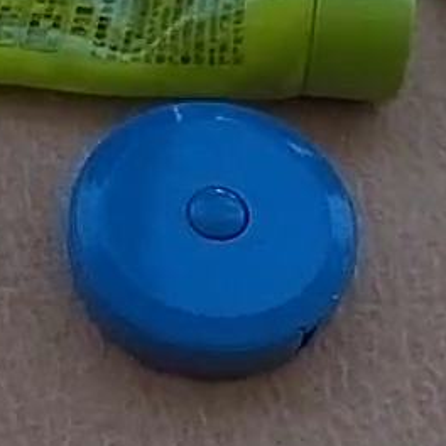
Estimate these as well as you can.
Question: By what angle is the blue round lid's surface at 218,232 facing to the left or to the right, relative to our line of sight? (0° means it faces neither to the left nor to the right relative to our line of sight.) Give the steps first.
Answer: Normal (right, down, forward): x=0.15, y=-0.50, z=-0.85
Result: 10° to the right

